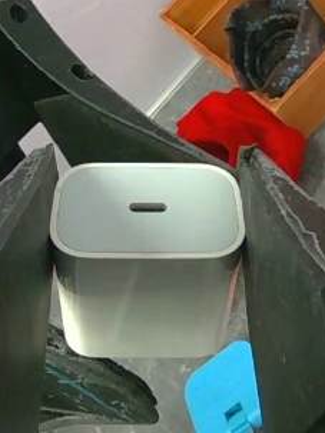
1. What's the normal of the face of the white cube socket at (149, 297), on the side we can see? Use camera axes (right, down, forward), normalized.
[0.03, 0.75, -0.66]
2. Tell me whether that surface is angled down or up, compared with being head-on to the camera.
down
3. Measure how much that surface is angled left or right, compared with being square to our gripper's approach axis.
2° right
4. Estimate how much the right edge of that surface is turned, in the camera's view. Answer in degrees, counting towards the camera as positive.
-2
